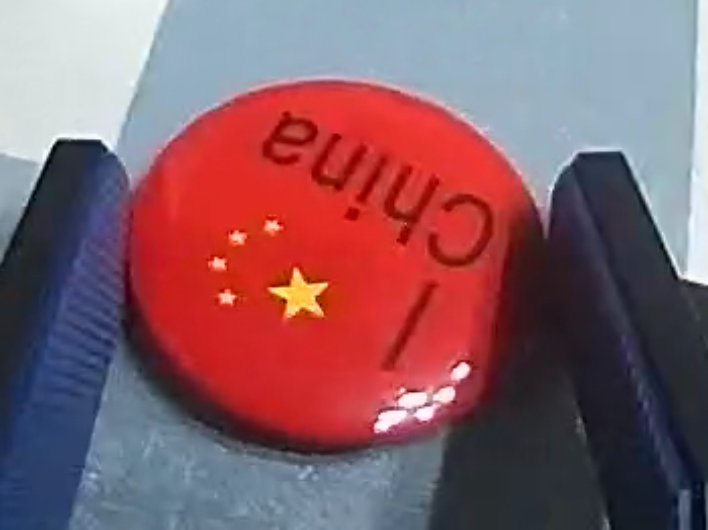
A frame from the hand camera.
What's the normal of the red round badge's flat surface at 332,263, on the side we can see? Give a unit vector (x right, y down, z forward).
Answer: [0.04, -0.40, -0.91]
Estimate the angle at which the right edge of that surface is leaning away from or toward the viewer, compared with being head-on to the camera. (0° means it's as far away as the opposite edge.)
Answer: 1° away
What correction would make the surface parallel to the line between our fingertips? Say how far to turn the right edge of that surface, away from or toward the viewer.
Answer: turn it 2° toward the viewer
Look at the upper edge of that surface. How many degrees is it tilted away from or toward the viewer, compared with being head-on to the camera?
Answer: 24° away
